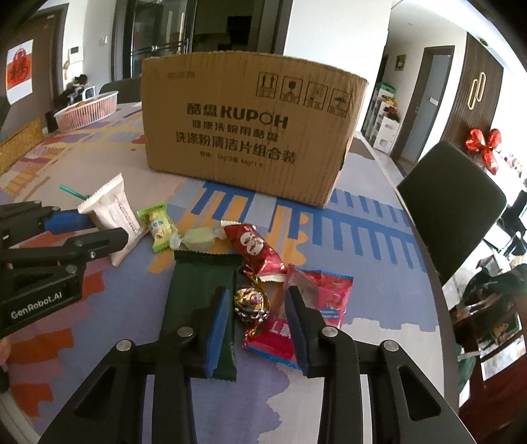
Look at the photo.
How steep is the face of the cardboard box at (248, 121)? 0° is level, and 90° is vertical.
89 deg
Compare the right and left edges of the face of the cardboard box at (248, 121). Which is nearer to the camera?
The right edge
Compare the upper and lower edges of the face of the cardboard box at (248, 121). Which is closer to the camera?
The upper edge
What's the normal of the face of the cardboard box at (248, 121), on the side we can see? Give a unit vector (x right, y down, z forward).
(-0.23, 0.65, -0.72)
